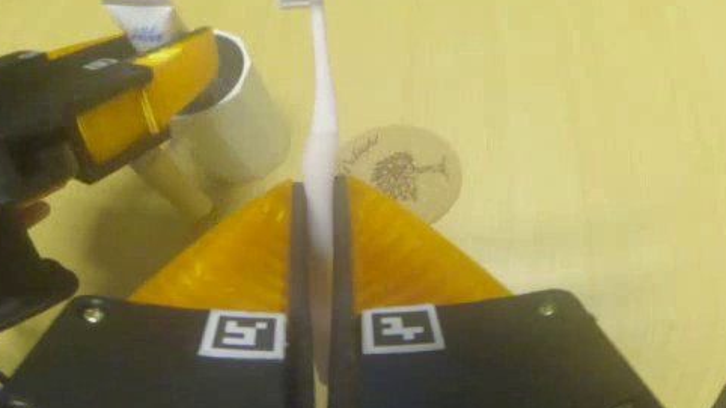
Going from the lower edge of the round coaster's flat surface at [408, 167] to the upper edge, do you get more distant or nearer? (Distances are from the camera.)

more distant

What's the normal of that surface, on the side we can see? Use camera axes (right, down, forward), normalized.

[-0.08, -0.30, -0.95]

